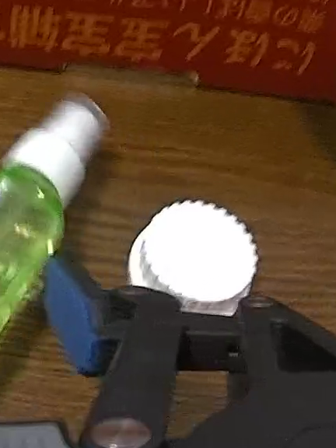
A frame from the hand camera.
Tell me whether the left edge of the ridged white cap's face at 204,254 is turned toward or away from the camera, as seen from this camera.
Toward.
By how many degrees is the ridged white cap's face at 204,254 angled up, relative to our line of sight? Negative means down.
33
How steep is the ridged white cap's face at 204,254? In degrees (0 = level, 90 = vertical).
2°.
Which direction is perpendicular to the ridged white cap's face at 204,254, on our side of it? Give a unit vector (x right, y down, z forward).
x=0.24, y=-0.57, z=-0.79
